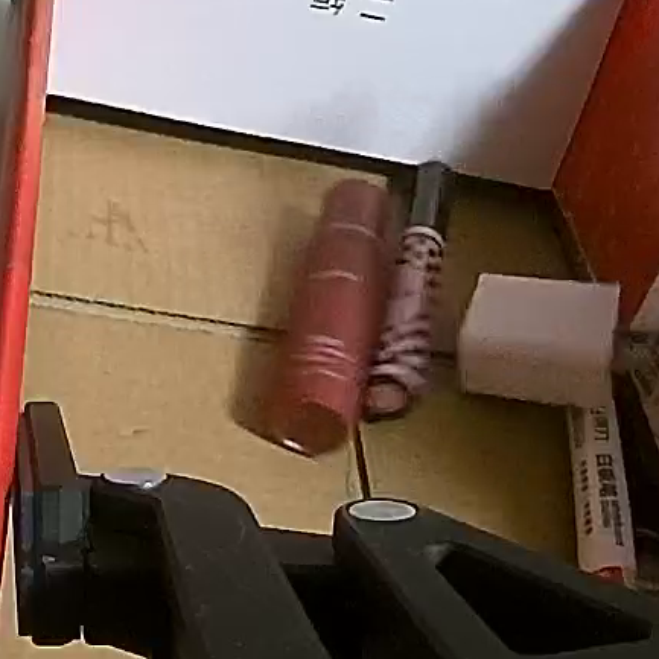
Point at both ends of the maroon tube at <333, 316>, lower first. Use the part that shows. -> <302, 453> and <359, 178>
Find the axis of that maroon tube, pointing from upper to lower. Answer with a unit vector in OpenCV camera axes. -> (-0.13, 0.64, -0.76)
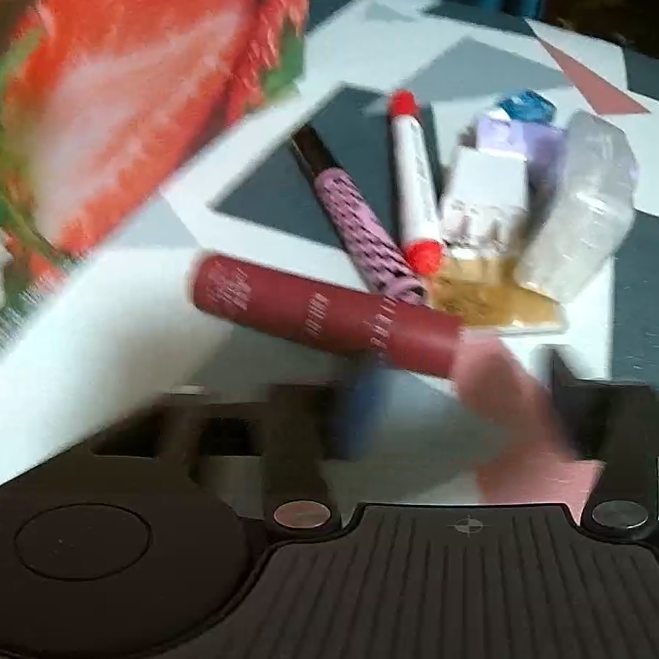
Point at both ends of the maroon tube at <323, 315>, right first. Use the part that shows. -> <459, 350> and <190, 275>
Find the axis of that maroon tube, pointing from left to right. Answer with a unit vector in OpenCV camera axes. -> (0.93, 0.25, -0.27)
